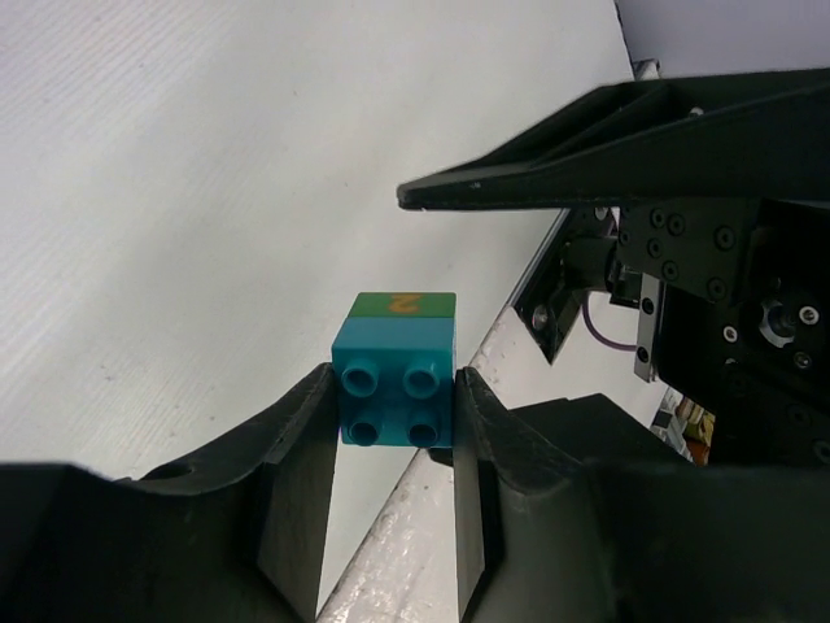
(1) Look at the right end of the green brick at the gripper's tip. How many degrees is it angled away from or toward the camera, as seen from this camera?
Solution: 5 degrees toward.
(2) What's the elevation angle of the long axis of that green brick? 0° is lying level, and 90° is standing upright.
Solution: 47 degrees.
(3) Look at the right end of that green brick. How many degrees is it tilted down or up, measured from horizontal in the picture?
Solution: 1 degree down.
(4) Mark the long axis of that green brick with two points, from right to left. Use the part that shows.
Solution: [455, 305] and [349, 304]
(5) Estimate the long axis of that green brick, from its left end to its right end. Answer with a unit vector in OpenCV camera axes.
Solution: (1.00, 0.01, -0.06)
